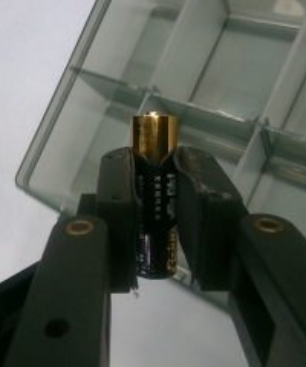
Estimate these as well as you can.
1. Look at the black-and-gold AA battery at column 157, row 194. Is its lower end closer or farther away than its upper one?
farther away
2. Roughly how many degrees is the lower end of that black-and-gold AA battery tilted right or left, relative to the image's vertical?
right by 3°
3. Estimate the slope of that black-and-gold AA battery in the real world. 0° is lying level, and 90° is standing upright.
20°
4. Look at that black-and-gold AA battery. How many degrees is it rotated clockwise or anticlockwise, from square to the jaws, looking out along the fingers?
anticlockwise by 4°
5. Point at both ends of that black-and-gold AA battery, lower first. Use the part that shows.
column 161, row 277 and column 154, row 112
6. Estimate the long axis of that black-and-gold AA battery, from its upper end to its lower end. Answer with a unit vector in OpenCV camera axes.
(0.05, 0.99, 0.14)
